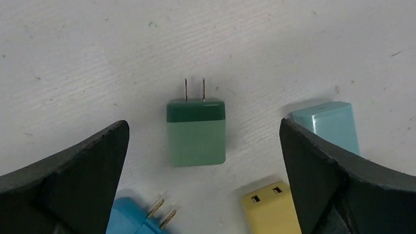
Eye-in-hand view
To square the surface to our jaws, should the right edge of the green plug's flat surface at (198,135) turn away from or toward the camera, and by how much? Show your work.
Normal (right, down, forward): x=0.07, y=0.21, z=-0.97
Line between the fingertips: x=1.00, y=0.01, z=-0.03
Result: Turn it 6 degrees toward the camera.

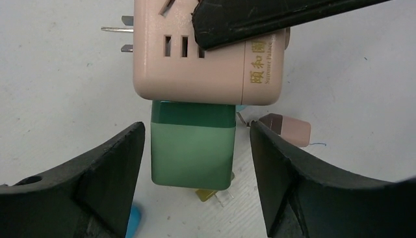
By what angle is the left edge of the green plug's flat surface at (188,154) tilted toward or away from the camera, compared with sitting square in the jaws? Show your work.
Normal (right, down, forward): x=-0.06, y=0.28, z=-0.96
Line between the fingertips: x=1.00, y=0.00, z=0.00
Result: 3 degrees away from the camera.

